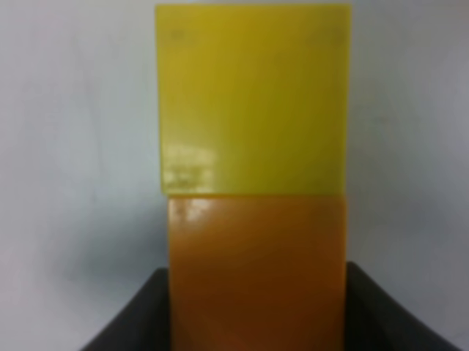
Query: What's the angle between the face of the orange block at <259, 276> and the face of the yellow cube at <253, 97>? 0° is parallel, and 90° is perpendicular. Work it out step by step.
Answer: Normal (right, down, forward): [-0.01, 0.08, -1.00]
Other normal: [-0.04, 0.12, -0.99]
Result: 3°
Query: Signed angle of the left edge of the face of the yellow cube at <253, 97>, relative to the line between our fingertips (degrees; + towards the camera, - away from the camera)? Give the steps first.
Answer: Normal (right, down, forward): [-0.04, 0.12, -0.99]
Line between the fingertips: [1.00, -0.01, 0.00]
Result: -2
